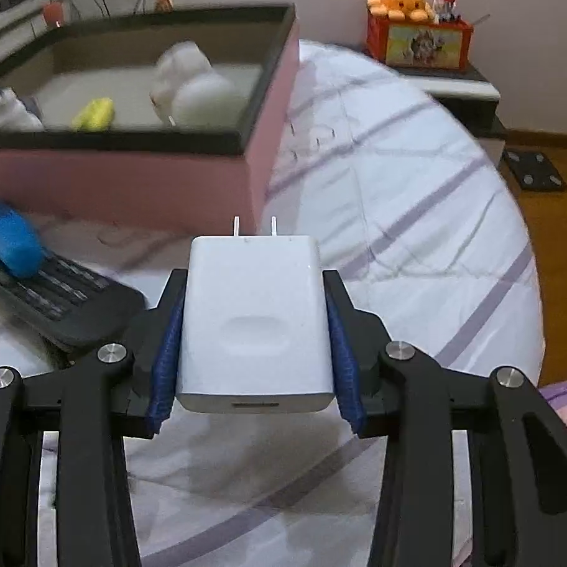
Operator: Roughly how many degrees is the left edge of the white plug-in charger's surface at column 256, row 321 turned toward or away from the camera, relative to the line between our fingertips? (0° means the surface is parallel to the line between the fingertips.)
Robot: 2 degrees away from the camera
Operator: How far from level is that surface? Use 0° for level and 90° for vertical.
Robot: 6 degrees
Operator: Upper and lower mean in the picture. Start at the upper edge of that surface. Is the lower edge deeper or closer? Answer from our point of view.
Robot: closer
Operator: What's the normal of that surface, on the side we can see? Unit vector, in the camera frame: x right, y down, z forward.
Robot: x=0.04, y=-0.54, z=-0.84
